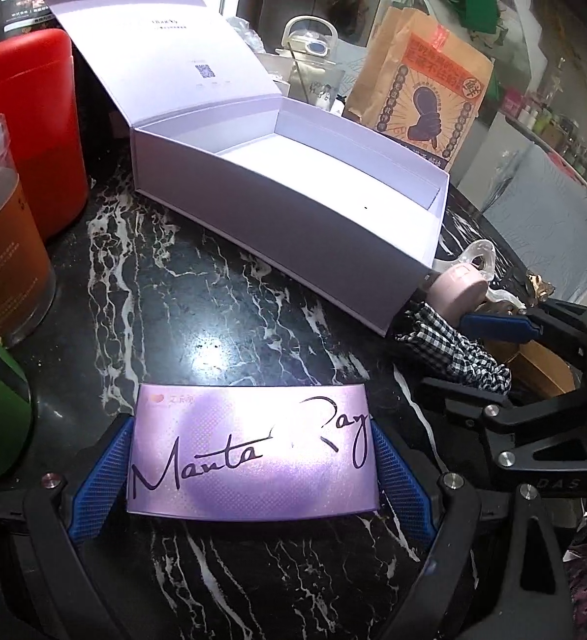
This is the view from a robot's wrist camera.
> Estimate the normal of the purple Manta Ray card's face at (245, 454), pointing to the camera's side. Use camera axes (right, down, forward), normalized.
[0.14, -0.57, -0.81]
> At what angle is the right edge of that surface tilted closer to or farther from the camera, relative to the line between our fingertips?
0 degrees.
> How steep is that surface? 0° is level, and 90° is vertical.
8 degrees.
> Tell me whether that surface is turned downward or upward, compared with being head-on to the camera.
Upward.
